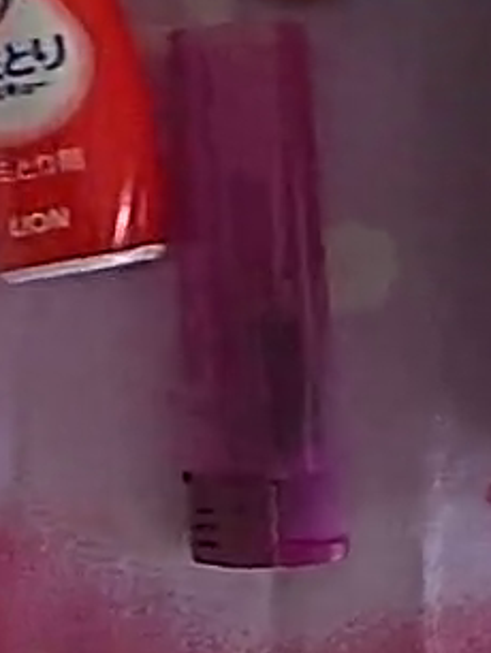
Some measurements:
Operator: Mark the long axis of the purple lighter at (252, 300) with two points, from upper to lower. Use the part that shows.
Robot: (240, 24) and (262, 569)
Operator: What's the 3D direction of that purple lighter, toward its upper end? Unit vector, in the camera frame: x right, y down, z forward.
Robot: [-0.04, -1.00, -0.06]
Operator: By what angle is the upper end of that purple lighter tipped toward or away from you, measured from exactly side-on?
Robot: 2 deg toward
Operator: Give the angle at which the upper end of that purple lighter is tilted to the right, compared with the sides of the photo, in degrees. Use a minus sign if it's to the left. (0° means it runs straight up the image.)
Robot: -2
